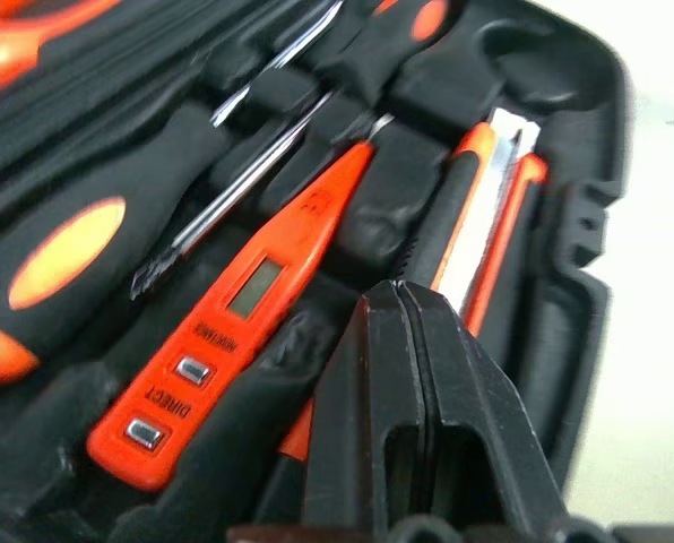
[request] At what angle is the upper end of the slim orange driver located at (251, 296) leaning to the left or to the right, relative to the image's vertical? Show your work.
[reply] Ends: upper (368, 142); lower (115, 476)
Result: 37 degrees right
